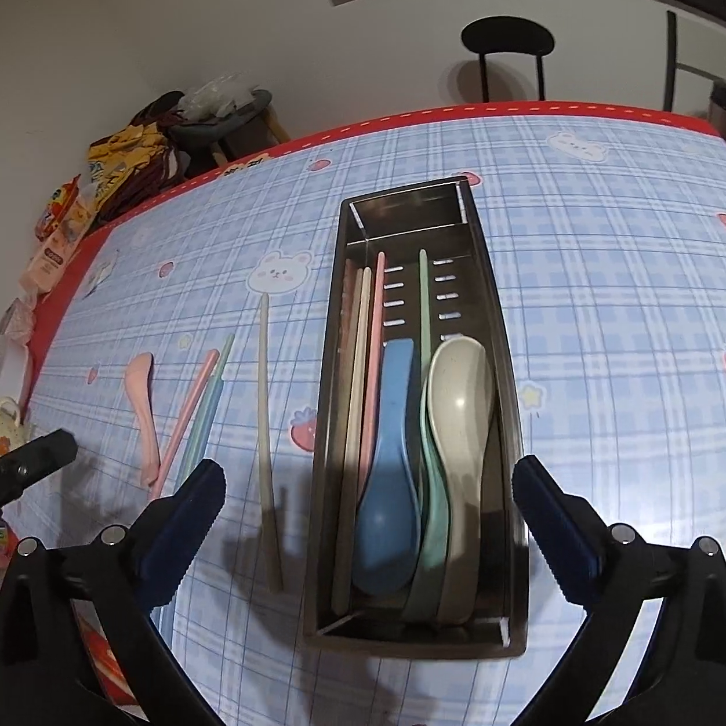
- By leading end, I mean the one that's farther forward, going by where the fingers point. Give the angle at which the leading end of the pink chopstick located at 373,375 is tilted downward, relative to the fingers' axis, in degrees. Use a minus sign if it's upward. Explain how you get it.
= Ends: upper 381,252; lower 363,499
Axis, lower to upper (right, down, forward): [0.08, -0.83, 0.55]
Fingers: [0.01, -0.27, 0.96]
Result: -41
